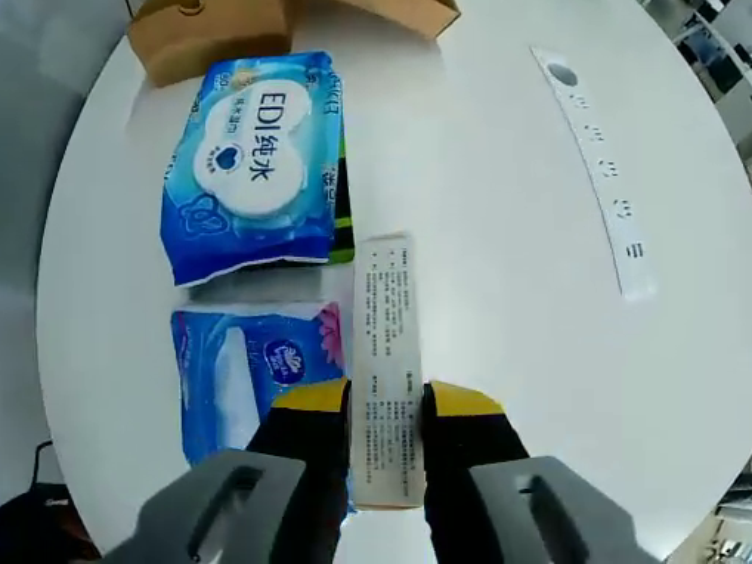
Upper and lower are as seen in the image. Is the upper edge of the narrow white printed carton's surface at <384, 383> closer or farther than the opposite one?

Farther.

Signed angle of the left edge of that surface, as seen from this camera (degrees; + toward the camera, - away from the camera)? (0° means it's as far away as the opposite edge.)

-6

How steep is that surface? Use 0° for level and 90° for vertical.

21°.

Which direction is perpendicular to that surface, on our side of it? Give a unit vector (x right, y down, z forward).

[-0.13, -0.46, -0.88]

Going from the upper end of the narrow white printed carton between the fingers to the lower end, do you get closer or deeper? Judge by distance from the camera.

Closer.

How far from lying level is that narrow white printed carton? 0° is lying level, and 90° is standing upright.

18°.

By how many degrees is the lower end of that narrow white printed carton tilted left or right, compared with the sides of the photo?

1° right.

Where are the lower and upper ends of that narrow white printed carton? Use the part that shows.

<388, 510> and <385, 234>

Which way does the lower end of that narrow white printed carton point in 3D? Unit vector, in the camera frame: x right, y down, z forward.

[-0.01, 0.89, -0.46]

